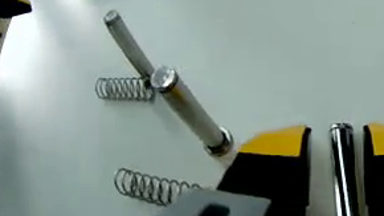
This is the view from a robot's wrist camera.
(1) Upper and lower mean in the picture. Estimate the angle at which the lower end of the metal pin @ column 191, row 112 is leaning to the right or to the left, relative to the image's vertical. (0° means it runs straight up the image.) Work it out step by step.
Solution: Ends: lower column 228, row 153; upper column 157, row 68
Result: right by 40 degrees
